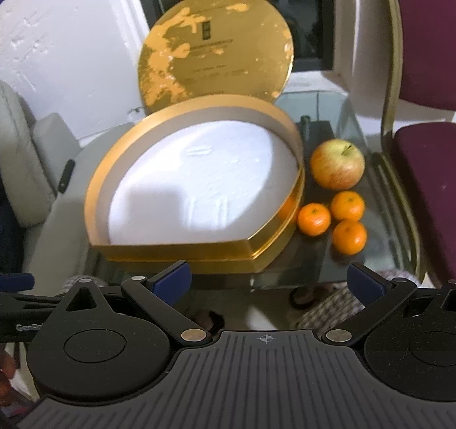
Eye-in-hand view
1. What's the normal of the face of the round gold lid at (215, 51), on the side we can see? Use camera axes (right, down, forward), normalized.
x=-0.23, y=0.35, z=-0.91
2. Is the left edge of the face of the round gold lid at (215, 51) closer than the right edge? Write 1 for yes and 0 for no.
0
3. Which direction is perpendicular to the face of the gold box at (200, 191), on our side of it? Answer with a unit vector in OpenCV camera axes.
x=-0.25, y=-0.52, z=-0.82
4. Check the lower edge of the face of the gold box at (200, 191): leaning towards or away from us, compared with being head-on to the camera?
towards
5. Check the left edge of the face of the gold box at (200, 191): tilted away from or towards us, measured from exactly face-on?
away
